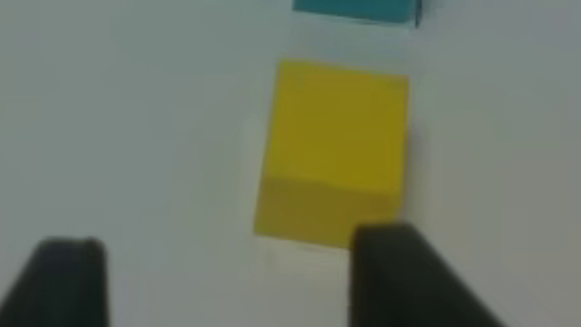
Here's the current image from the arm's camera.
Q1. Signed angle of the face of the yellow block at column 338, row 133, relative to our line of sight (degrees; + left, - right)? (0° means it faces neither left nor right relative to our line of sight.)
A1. -7

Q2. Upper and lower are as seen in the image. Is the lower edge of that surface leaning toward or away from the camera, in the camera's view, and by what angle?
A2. toward by 30 degrees

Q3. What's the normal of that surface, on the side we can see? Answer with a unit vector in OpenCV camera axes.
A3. (0.08, -0.47, -0.88)

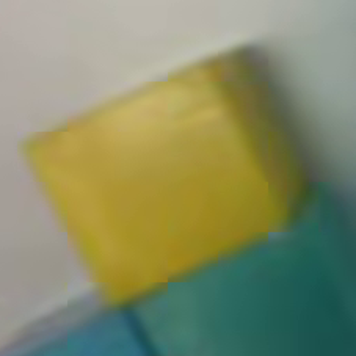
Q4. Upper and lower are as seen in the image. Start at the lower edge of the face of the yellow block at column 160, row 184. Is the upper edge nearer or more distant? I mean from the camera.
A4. nearer

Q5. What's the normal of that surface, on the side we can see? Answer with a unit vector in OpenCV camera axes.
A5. (-0.20, 0.18, -0.96)

